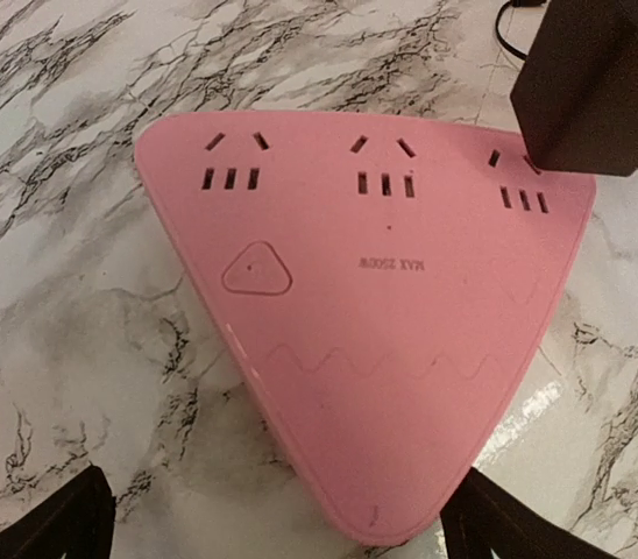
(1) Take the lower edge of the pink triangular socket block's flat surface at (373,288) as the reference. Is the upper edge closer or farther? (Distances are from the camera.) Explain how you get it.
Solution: Normal (right, down, forward): [0.01, -0.40, -0.92]
Result: farther
